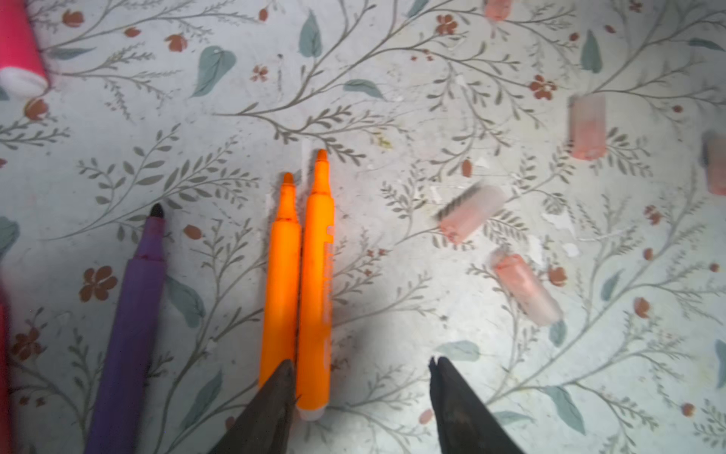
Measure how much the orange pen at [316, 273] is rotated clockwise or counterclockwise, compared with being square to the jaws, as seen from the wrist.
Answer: clockwise by 1°
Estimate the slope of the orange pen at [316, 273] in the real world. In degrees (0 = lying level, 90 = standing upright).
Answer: 2°
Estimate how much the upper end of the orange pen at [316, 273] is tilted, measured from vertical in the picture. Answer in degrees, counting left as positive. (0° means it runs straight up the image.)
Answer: -2
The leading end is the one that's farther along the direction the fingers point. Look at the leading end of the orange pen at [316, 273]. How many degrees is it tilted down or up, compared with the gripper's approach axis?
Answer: up by 52°
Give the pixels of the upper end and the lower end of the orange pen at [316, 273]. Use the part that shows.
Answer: [322, 149] and [311, 420]
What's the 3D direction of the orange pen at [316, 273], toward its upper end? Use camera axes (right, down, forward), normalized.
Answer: [0.01, -0.98, 0.19]
